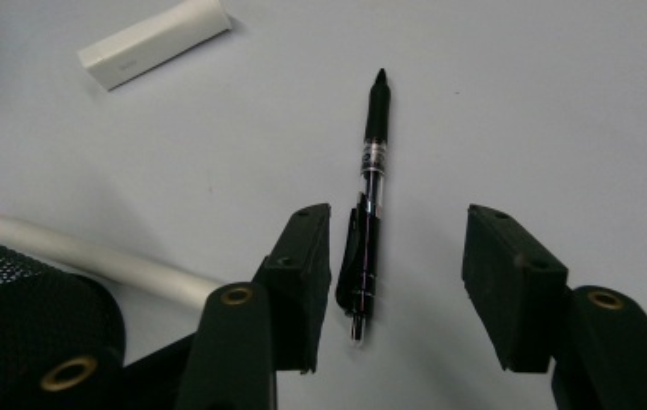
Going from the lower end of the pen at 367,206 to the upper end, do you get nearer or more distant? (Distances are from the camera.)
more distant

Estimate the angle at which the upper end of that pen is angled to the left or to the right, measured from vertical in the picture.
to the right by 7 deg

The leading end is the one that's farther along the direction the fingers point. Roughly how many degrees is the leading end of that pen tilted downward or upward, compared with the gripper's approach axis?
upward by 45 deg

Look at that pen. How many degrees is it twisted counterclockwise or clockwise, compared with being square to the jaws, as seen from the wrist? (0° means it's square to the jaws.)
clockwise by 9 deg

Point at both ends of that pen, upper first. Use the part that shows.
384,69 and 350,343

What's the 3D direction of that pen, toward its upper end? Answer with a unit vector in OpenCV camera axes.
(0.16, -0.89, 0.43)

